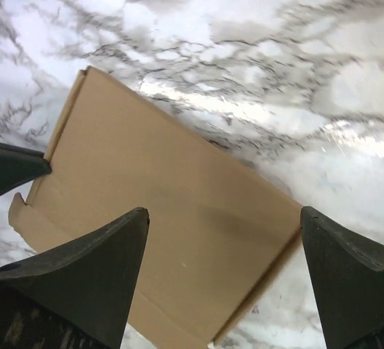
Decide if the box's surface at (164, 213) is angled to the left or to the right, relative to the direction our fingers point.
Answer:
to the left
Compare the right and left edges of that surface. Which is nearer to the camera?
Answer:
the right edge
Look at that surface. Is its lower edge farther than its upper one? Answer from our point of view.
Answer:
yes
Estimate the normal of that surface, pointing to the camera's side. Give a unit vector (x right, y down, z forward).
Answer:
(-0.36, 0.13, -0.92)
